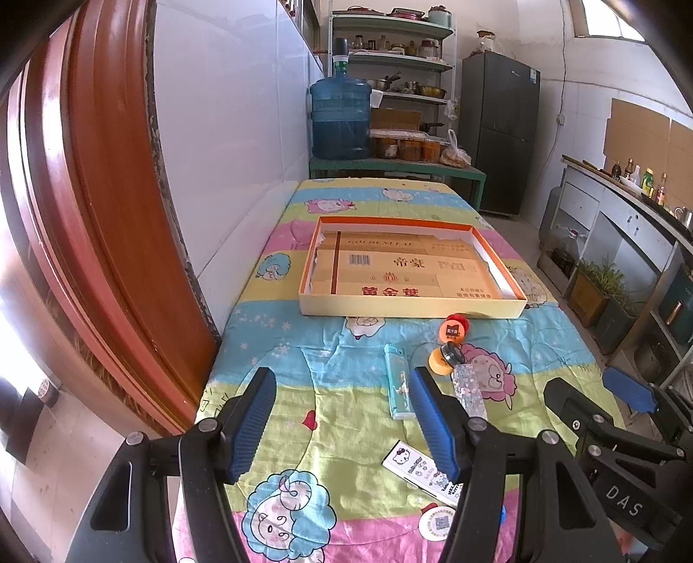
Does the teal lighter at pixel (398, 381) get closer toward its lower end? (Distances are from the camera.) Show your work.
Ends: lower (401, 420); upper (394, 342)
Axis, upper to lower (right, down, forward): x=-0.04, y=0.60, z=-0.80
Result: yes

